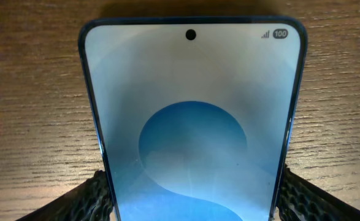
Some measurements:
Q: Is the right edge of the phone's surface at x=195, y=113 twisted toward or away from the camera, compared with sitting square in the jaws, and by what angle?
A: 0°.
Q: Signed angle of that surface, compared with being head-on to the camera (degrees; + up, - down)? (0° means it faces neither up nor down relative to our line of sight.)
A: -24
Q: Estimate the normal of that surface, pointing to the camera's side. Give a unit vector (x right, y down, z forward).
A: [-0.09, 0.40, -0.91]
